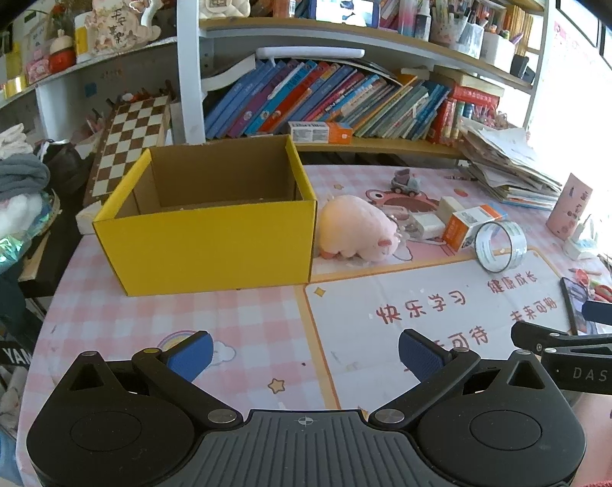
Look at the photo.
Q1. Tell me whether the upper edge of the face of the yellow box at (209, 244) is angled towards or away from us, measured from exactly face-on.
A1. Towards

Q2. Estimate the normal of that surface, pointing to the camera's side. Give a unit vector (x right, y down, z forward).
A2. [0.18, 0.62, -0.76]

